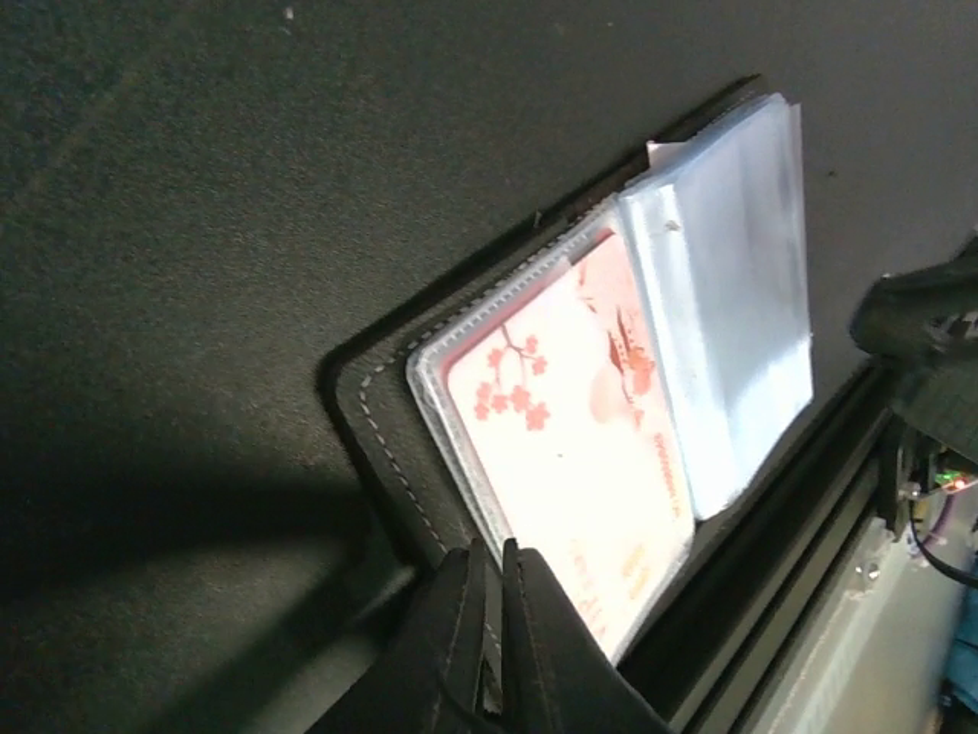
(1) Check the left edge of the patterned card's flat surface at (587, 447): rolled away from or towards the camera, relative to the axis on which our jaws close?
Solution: towards the camera
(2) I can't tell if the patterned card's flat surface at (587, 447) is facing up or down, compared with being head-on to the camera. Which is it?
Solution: down
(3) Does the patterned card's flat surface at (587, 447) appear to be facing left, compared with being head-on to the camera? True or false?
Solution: false
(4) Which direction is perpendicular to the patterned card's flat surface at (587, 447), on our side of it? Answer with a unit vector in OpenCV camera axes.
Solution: (0.69, 0.10, -0.72)
